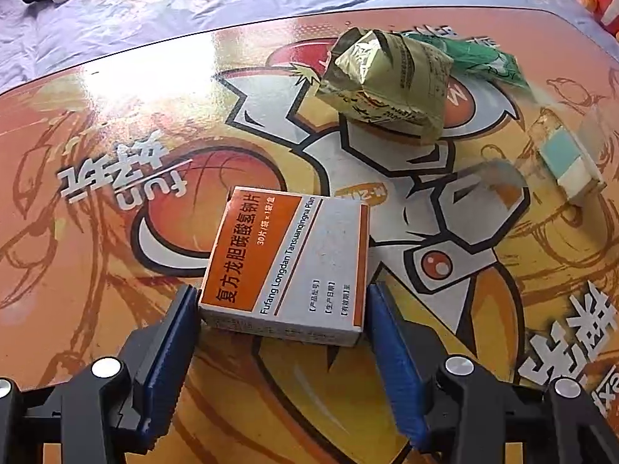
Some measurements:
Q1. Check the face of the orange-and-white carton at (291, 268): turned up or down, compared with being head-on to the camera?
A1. up

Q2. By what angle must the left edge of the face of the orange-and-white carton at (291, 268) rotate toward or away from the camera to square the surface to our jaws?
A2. turn it 1 deg toward the camera

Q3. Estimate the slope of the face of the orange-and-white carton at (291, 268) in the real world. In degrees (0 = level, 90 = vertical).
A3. 1 deg

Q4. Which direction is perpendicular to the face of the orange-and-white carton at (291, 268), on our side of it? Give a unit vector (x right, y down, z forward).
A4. (0.05, -0.55, -0.83)

